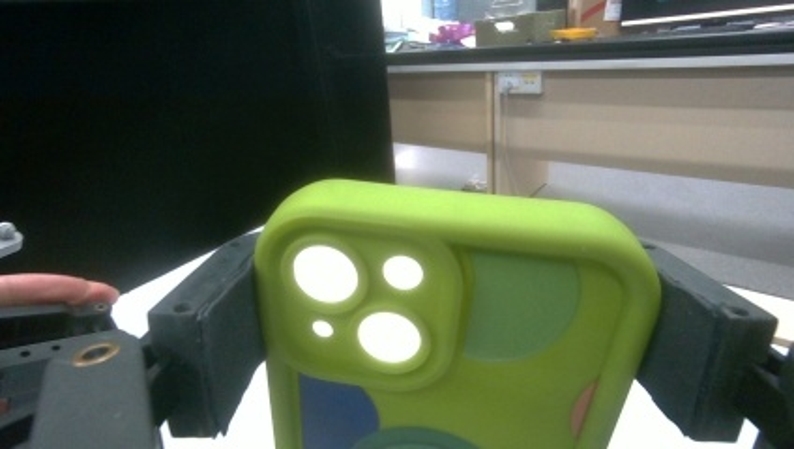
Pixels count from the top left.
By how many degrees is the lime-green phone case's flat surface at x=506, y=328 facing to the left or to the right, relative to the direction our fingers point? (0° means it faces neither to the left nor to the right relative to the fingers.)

7° to the left

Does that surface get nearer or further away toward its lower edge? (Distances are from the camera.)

further away

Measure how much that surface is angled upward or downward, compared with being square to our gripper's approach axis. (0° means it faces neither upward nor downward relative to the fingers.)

0°

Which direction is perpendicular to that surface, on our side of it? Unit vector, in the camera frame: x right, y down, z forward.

[-0.11, 0.30, -0.95]

